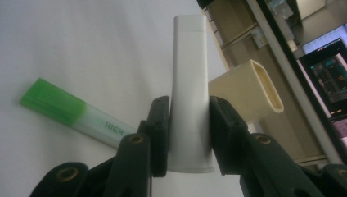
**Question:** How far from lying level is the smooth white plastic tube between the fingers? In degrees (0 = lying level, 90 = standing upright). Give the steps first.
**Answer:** Ends: upper (x=191, y=15); lower (x=188, y=172)
Axis, lower to upper (right, down, forward): (0.04, -0.97, 0.25)
Up: (0.69, -0.40, -0.60)
Result: 15°.

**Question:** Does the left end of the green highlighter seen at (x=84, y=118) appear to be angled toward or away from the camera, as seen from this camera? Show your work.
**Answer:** Ends: left (x=27, y=90); right (x=130, y=141)
Axis, right to left (right, down, forward): (-0.70, -0.52, -0.49)
Result: Toward.

